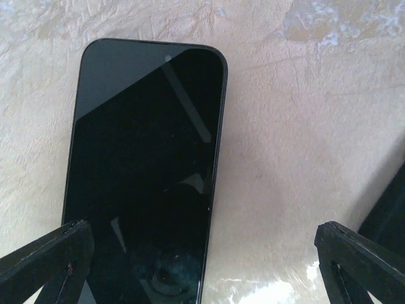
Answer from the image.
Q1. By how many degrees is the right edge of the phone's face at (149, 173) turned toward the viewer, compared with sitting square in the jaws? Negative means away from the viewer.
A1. 2

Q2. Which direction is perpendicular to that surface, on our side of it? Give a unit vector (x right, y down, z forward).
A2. x=-0.04, y=-0.02, z=-1.00

